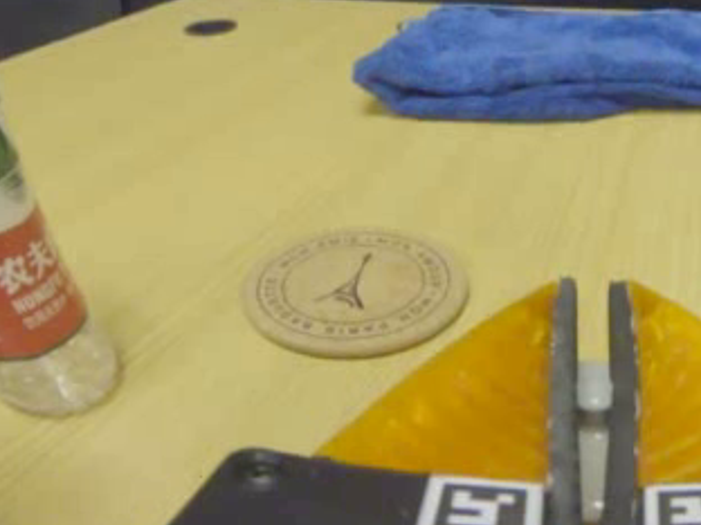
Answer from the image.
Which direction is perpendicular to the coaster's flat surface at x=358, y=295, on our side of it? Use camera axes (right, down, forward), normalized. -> x=-0.13, y=-0.82, z=-0.56
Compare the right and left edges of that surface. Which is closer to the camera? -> Right.
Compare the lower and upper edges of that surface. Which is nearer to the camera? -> Lower.
